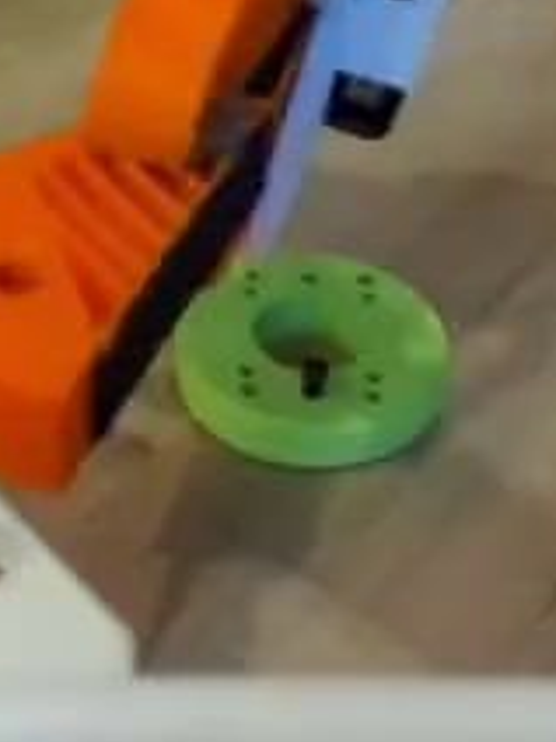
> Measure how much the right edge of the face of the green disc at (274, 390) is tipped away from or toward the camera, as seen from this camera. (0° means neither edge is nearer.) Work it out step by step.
Normal (right, down, forward): (0.06, -0.72, -0.69)
Result: Away by 5 deg.
